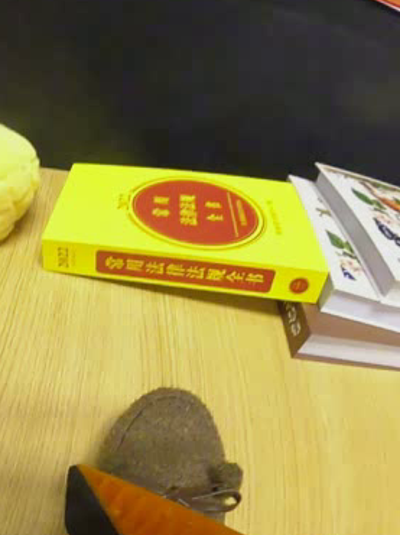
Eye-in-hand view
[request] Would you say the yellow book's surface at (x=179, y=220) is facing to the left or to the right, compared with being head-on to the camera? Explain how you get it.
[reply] Normal (right, down, forward): (0.16, -0.77, -0.62)
Result: Right
